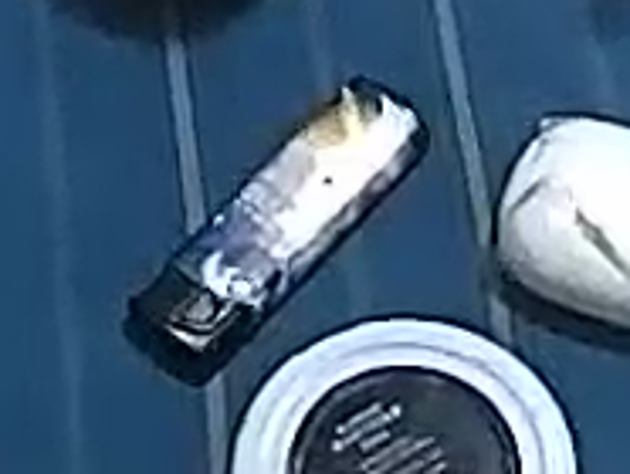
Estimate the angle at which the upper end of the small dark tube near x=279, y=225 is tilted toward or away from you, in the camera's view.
17° away from me
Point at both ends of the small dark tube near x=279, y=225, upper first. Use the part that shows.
x=401, y=96 and x=158, y=353
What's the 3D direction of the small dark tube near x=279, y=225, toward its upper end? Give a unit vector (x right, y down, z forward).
(0.65, -0.70, 0.30)
